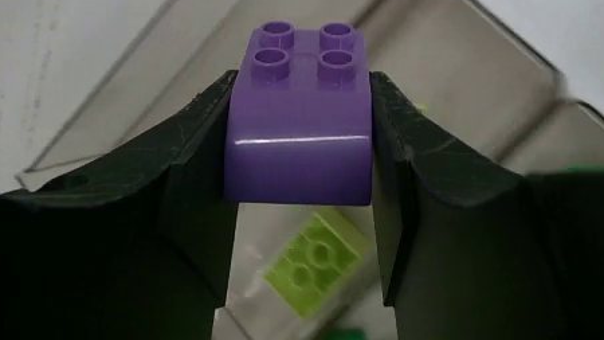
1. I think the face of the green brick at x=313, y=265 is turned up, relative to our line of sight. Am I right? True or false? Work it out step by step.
Normal (right, down, forward): [-0.39, 0.14, -0.91]
Result: False.
